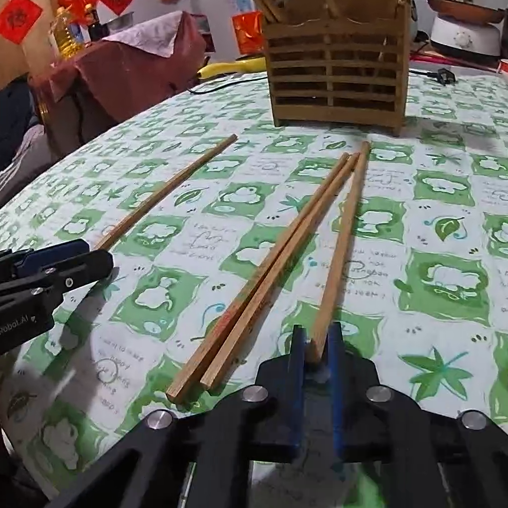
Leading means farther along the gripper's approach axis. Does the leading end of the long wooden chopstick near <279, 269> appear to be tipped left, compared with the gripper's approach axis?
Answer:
no
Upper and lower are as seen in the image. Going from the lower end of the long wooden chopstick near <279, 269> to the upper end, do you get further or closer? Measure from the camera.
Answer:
further
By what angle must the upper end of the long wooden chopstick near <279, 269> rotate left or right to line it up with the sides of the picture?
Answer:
turn it 33 deg left
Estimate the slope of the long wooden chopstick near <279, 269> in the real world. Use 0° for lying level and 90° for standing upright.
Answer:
1 deg
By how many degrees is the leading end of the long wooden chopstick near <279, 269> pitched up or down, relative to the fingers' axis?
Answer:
30 deg up
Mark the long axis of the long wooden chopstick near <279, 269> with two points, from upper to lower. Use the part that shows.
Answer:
<357, 153> and <204, 387>
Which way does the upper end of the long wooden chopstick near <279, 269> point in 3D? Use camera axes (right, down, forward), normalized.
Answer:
(0.50, -0.65, 0.58)
